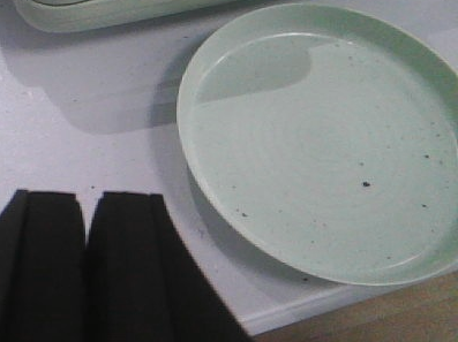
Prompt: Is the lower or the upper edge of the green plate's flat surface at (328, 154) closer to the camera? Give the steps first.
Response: Normal (right, down, forward): x=0.23, y=-0.40, z=-0.89
Result: Lower.

